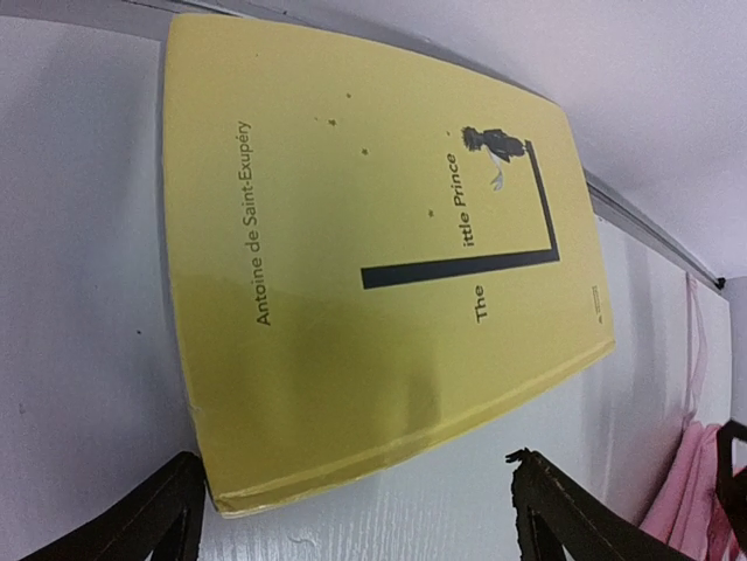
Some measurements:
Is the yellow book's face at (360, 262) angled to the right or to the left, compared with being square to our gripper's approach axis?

right

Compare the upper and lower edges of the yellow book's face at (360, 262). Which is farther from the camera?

upper

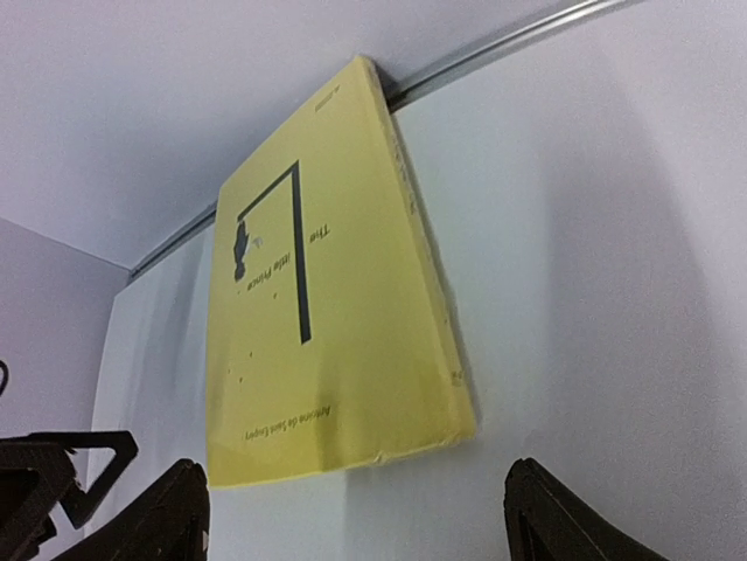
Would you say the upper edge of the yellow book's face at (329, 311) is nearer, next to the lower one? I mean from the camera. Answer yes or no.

no

